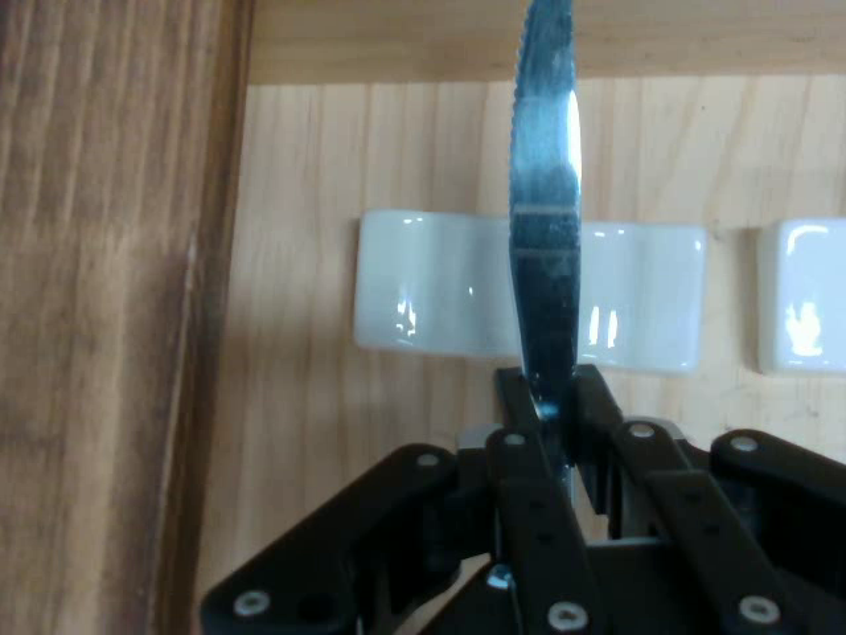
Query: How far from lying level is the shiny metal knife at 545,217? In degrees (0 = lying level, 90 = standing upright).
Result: 28°
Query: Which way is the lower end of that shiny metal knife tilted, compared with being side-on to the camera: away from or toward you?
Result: away from me
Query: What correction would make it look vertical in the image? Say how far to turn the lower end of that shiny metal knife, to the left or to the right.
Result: 0°
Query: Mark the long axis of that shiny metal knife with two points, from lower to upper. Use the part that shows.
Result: 546,419 and 544,0
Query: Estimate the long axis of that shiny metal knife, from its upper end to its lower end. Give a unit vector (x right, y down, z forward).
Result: x=0.06, y=0.94, z=0.33
